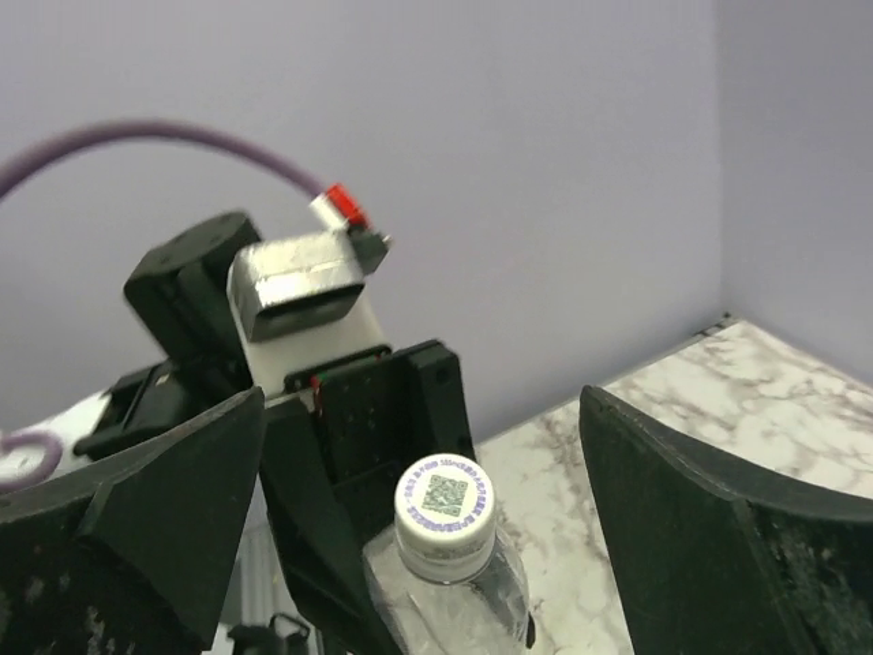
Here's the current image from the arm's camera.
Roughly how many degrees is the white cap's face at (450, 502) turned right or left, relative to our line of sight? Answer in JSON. {"direction": "left", "degrees": 3}
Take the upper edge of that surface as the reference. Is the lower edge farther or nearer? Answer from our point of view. Nearer
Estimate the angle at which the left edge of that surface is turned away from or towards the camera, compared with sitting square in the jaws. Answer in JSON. {"direction": "away", "degrees": 2}
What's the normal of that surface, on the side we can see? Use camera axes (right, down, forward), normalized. (-0.06, -0.69, -0.72)
